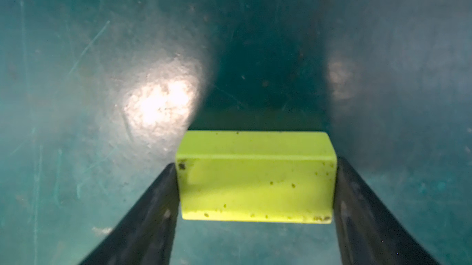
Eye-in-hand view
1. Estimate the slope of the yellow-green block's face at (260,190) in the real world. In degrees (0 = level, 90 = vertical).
4 degrees
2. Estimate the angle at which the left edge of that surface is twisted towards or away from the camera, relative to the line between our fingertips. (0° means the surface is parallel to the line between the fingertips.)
2 degrees away from the camera
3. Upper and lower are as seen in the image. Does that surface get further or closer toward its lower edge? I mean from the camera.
Further
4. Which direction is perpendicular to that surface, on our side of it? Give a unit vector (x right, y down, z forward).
[-0.07, 0.53, -0.84]
